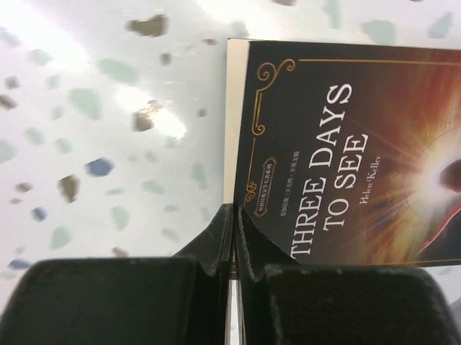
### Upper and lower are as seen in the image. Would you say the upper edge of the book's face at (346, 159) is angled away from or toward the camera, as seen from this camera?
Toward.

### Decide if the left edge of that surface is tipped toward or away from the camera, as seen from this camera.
Toward.

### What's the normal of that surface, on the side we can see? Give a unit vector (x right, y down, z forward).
(0.08, 0.37, -0.93)

